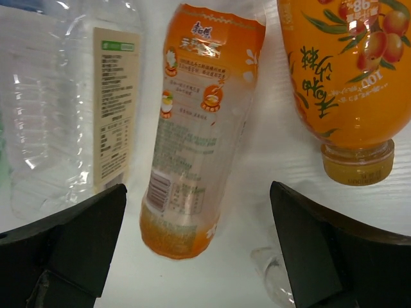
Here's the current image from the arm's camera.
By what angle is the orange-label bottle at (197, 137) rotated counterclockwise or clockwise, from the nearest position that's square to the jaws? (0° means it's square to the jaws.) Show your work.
Ends: upper (230, 9); lower (167, 258)
Axis, lower to upper (right, down, forward): (0.24, -0.87, -0.42)
Fingers: (0.00, -0.76, 0.65)
Result: 16° CW

